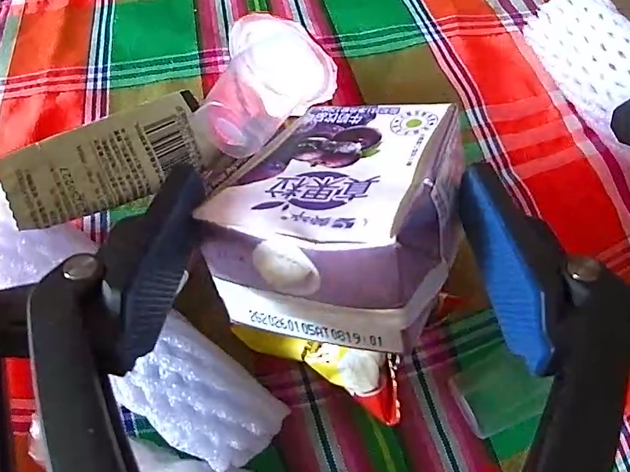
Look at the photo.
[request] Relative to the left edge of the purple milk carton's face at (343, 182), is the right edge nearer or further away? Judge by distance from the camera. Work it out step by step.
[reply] Normal (right, down, forward): [-0.23, -0.75, -0.63]
Result: Nearer
